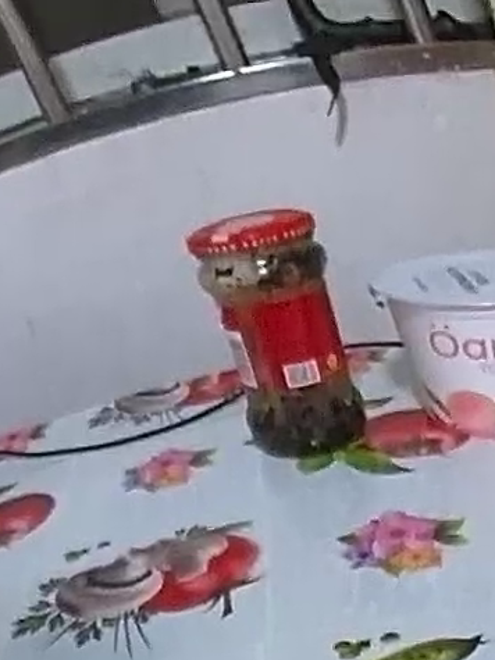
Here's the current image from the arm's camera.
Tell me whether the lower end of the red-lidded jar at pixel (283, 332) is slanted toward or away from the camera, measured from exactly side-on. Away
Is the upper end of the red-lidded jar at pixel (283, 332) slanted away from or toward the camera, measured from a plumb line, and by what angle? Toward by 1°
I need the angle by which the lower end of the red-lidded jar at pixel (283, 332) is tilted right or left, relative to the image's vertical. Right by 17°
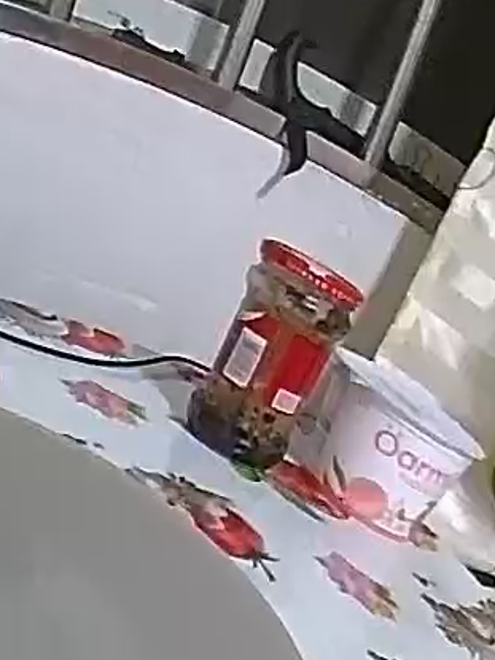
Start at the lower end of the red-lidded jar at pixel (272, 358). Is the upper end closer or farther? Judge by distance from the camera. Closer
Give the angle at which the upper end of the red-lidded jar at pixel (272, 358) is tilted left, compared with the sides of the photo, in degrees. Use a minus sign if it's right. -25
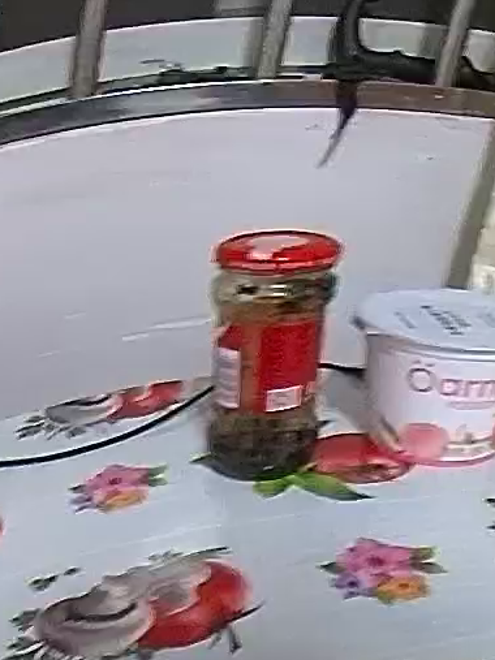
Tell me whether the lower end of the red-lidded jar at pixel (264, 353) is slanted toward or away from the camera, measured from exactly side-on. Away
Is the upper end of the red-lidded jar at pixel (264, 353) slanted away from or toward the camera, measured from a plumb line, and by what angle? Toward by 1°
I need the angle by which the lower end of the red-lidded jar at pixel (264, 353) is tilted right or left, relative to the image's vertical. Left by 7°
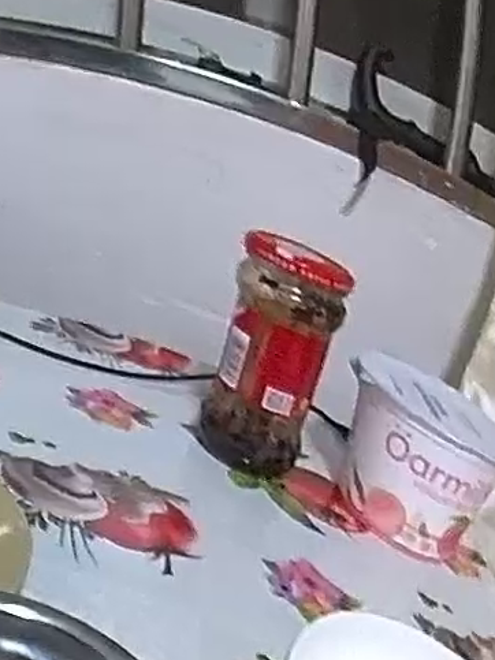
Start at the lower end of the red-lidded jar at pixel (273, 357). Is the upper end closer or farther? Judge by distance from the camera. Closer
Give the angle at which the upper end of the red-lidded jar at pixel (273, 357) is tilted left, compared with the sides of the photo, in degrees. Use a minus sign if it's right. -15
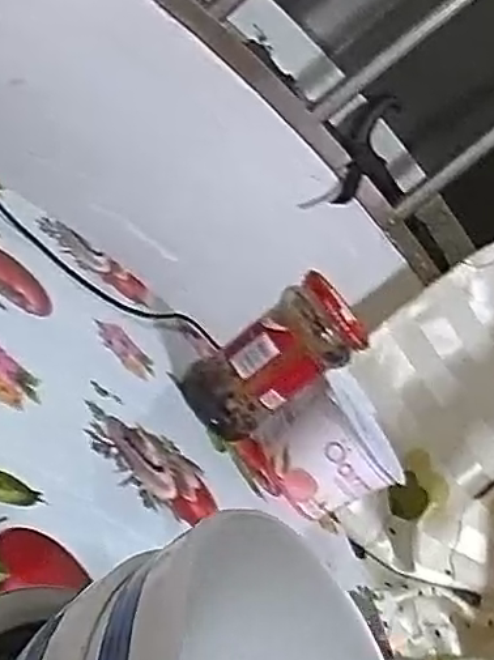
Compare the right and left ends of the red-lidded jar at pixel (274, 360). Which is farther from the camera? Left
